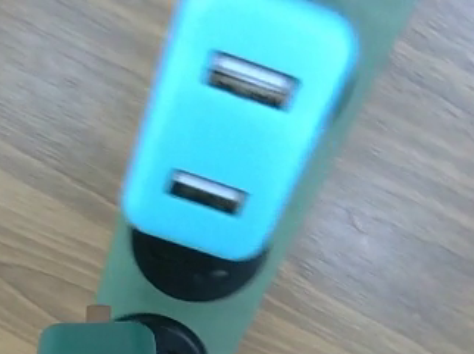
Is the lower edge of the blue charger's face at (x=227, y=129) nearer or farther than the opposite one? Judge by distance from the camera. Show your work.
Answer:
Normal (right, down, forward): x=-0.04, y=0.38, z=-0.93
Result: Farther
